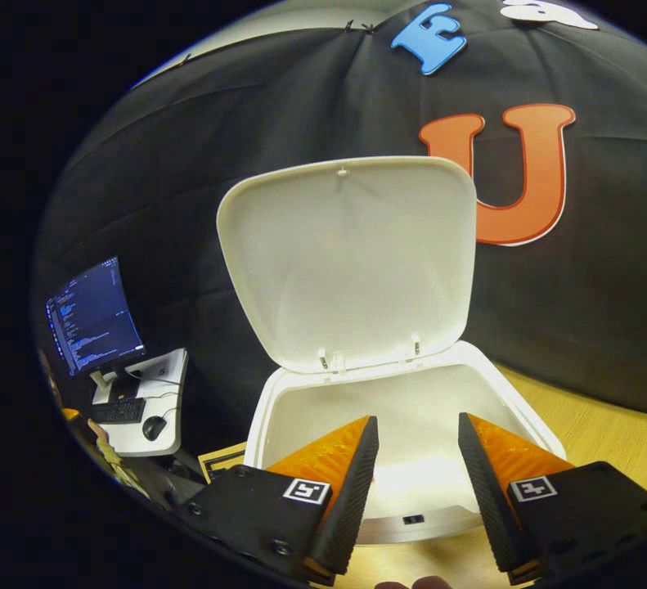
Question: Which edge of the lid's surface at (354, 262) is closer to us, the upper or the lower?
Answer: Upper.

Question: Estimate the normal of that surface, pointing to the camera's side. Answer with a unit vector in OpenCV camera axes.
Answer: x=-0.02, y=0.46, z=-0.89

